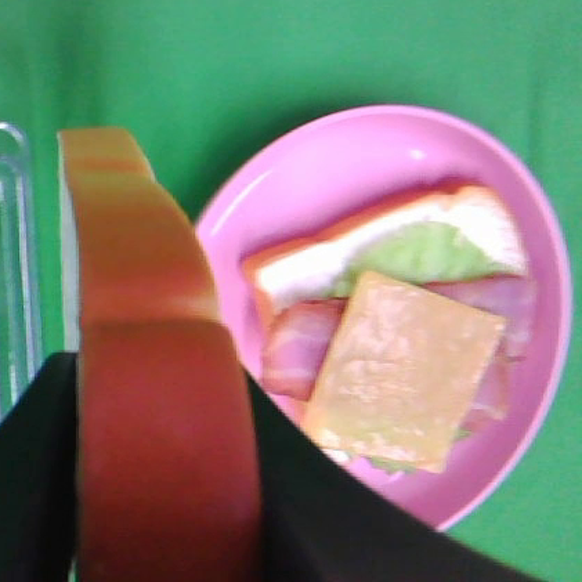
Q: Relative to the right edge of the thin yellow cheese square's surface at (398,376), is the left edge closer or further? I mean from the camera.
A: closer
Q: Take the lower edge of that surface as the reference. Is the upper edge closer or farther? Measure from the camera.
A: closer
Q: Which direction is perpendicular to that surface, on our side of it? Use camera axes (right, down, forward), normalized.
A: (0.50, 0.31, -0.81)
